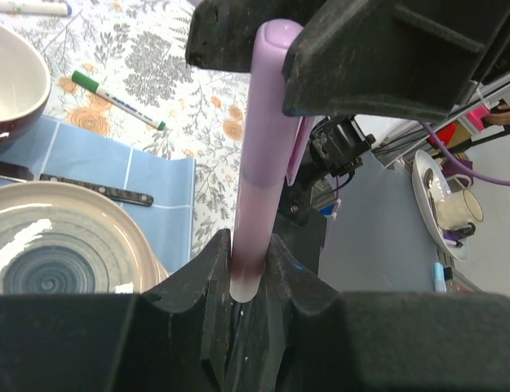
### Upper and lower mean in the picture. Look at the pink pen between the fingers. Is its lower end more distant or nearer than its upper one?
More distant

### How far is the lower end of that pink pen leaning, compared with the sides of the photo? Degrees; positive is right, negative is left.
-7

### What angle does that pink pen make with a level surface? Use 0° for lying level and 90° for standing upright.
57°

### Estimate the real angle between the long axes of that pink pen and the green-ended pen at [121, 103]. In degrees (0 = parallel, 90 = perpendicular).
56°

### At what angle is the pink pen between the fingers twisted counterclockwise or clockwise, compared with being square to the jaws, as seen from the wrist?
4° clockwise

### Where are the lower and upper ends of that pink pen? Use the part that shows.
[244, 302] and [279, 19]

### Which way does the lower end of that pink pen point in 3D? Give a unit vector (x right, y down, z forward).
[-0.08, 0.68, 0.73]

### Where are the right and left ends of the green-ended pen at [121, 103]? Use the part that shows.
[164, 130] and [73, 74]

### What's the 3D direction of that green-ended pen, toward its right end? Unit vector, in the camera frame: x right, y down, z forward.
[0.78, 0.46, 0.43]

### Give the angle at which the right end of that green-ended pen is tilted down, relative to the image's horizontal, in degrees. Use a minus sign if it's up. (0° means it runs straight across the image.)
32

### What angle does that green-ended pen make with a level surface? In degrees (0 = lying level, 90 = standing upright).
2°

